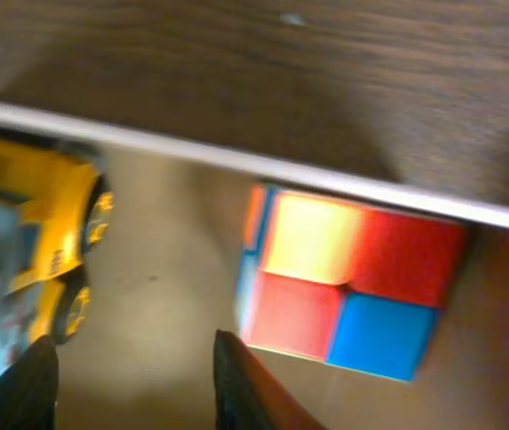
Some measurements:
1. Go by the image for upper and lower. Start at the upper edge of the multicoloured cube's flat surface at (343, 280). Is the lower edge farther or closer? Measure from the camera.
farther
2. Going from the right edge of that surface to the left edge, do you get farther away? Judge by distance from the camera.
no
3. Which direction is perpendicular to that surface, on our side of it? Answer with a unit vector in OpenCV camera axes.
(0.12, 0.16, -0.98)
